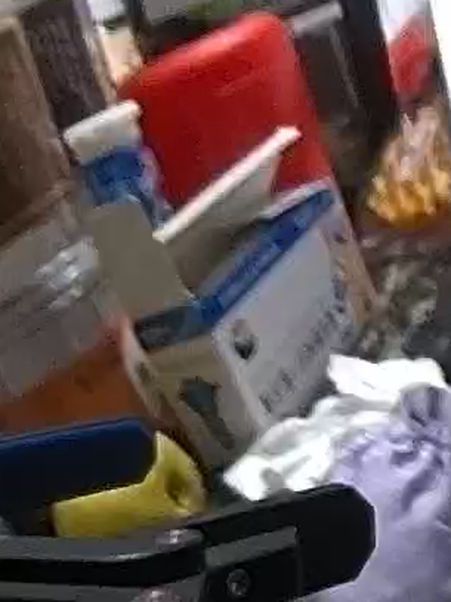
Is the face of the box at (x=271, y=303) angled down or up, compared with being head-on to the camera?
Up.

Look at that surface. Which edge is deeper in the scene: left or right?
Right.

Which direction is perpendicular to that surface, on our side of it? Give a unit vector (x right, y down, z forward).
[0.73, -0.18, -0.66]

